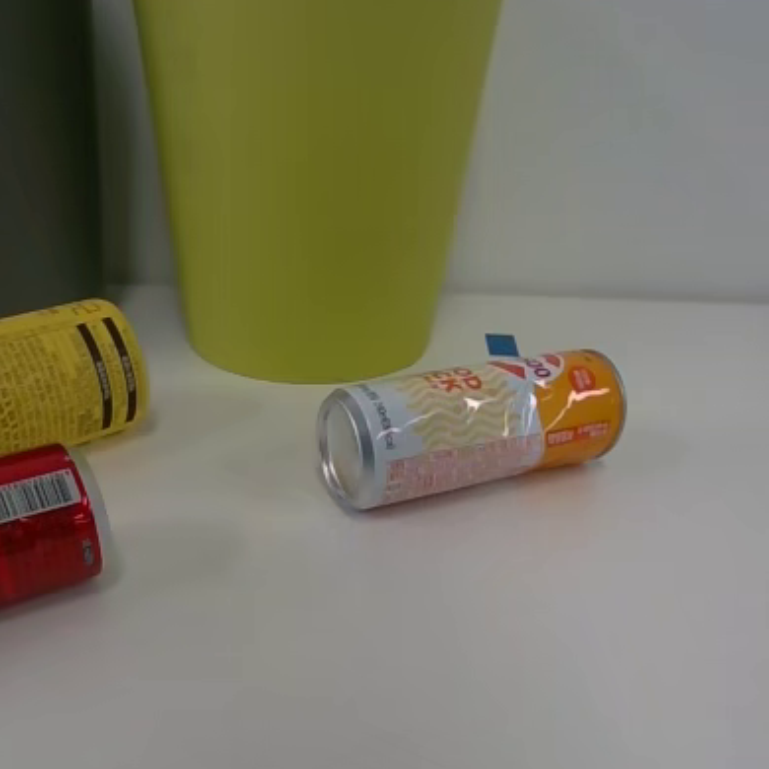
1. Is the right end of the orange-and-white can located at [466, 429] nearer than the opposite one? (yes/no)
no
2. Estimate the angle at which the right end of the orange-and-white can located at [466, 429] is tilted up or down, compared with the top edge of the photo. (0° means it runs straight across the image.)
12 degrees up
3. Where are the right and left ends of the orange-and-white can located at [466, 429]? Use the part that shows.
[625, 395] and [320, 459]
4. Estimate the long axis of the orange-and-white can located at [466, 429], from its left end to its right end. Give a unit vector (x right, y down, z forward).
x=0.89, y=-0.15, z=0.44
